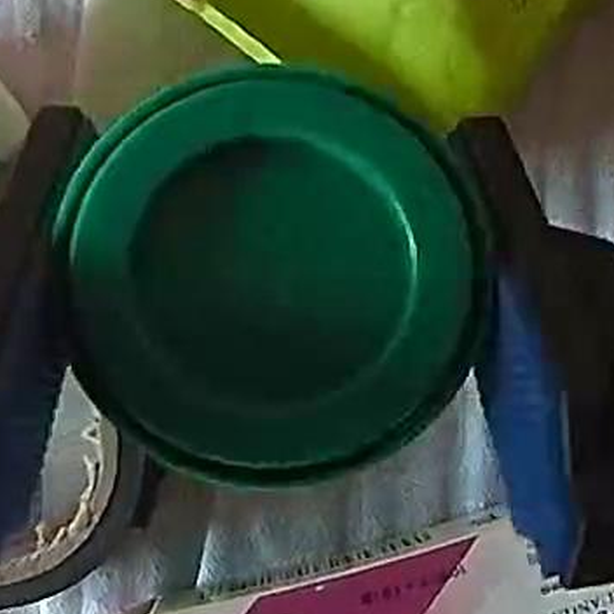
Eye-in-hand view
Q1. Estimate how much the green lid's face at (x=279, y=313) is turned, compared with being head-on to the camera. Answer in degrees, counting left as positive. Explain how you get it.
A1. Normal (right, down, forward): x=0.02, y=0.14, z=-0.99
Result: 0

